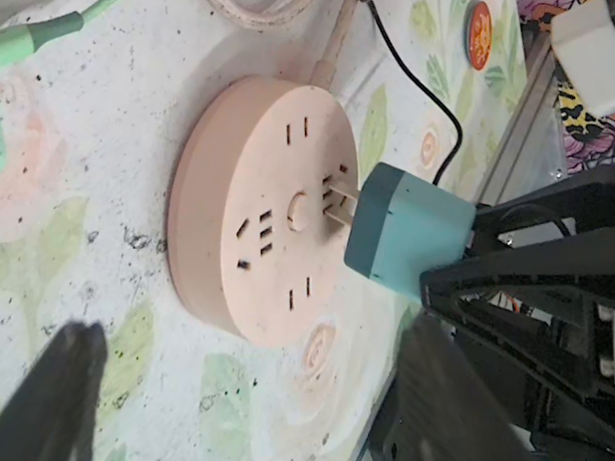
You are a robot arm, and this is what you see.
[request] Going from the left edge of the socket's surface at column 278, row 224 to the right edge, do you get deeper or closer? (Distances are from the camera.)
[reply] deeper
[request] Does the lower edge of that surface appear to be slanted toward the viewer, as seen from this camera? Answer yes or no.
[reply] no
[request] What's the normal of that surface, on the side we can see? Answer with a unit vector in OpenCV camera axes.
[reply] (0.82, 0.22, -0.52)
